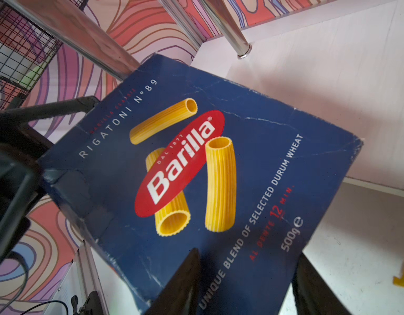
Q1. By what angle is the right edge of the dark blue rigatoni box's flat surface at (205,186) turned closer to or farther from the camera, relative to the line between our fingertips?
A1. closer to the camera by 8 deg

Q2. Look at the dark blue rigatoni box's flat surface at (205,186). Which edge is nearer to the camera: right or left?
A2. the right edge

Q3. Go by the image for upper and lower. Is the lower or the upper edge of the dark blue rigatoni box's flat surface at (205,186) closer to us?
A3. the lower edge

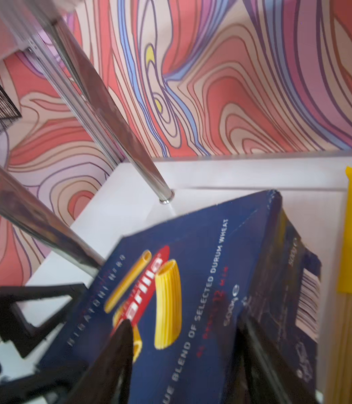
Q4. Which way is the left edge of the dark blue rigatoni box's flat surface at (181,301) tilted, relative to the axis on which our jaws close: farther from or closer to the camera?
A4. farther from the camera

